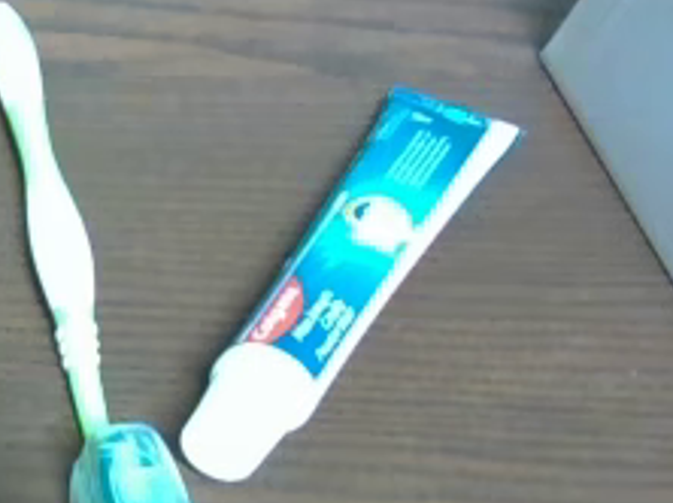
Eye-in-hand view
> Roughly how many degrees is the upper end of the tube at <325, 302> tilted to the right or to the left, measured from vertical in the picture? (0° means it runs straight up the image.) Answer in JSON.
{"direction": "right", "degrees": 35}
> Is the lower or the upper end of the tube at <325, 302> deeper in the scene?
upper
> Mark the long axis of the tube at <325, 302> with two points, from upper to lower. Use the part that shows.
<464, 103> and <205, 474>
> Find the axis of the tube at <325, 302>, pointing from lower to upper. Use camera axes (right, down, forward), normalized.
[0.34, -0.54, 0.77]
